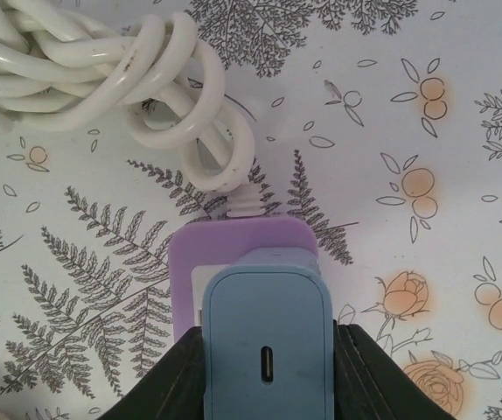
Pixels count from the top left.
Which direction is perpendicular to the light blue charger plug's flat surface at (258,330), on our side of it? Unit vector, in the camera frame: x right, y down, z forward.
x=-0.10, y=-0.03, z=-0.99
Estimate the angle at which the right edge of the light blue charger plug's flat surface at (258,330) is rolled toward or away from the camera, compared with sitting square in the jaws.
1 degree toward the camera
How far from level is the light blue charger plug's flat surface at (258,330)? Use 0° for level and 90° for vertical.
2 degrees
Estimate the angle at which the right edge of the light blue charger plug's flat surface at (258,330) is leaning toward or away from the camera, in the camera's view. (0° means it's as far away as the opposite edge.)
5 degrees toward the camera
